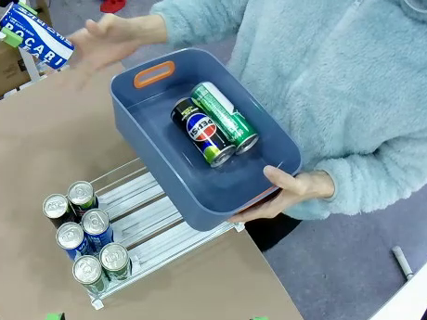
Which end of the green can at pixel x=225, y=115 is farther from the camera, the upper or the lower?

upper

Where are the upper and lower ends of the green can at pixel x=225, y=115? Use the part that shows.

x=196, y=85 and x=253, y=146

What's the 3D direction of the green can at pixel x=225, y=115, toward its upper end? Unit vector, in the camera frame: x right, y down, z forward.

x=-0.63, y=-0.74, z=0.24

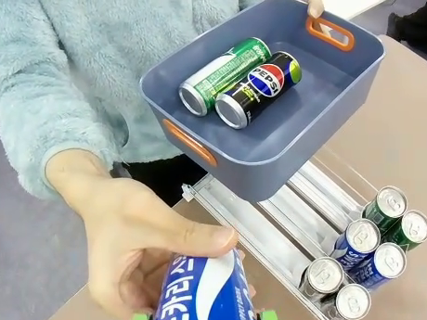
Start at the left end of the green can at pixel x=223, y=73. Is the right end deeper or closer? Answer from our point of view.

deeper

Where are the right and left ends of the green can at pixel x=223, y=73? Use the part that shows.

x=263, y=41 and x=184, y=105

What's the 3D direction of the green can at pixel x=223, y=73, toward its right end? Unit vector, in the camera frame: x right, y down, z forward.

x=0.68, y=-0.67, z=0.30

